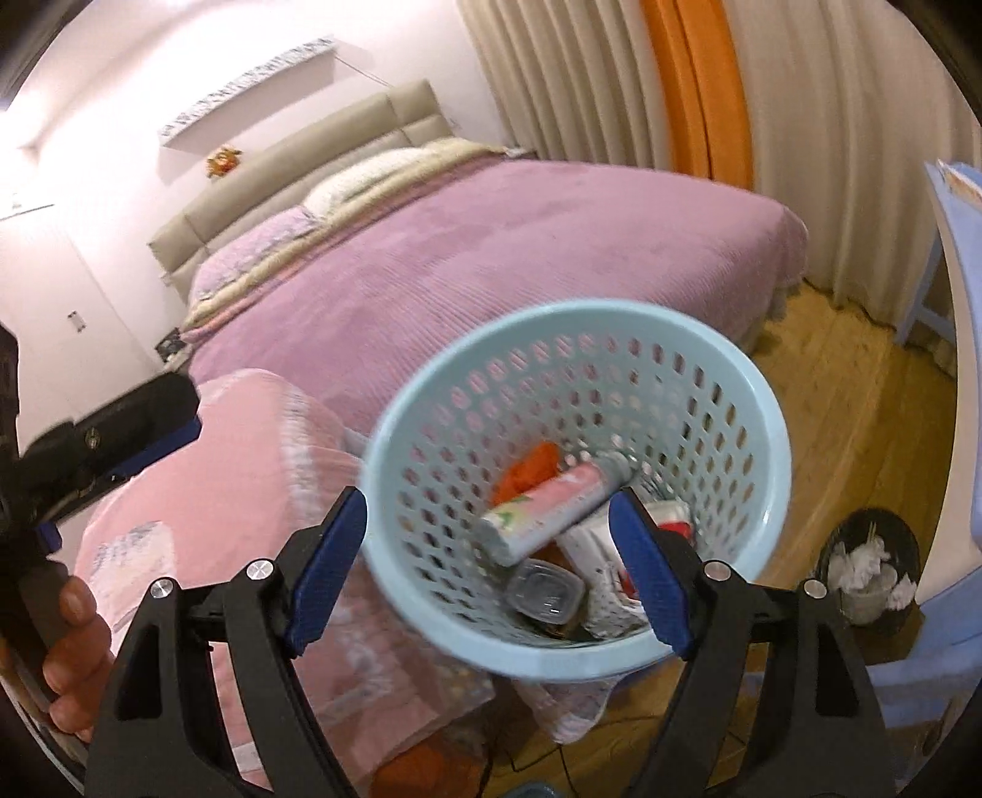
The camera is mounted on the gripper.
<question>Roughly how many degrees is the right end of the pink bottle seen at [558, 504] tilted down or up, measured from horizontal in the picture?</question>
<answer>35 degrees up.</answer>
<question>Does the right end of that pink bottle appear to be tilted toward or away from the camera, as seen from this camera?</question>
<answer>Away.</answer>
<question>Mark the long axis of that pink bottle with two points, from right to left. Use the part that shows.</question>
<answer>[630, 452] and [484, 553]</answer>
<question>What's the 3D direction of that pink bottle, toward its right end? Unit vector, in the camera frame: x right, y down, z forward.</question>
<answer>[0.79, -0.32, 0.53]</answer>
